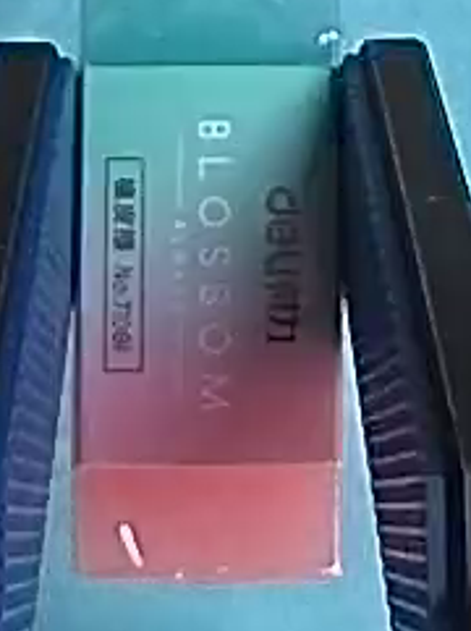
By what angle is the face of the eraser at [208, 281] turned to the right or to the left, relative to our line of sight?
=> to the right by 3 deg
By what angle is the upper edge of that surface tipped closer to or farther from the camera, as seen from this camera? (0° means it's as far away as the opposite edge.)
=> closer to the camera by 8 deg
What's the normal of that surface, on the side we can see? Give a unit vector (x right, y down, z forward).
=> [0.06, 0.15, -0.99]
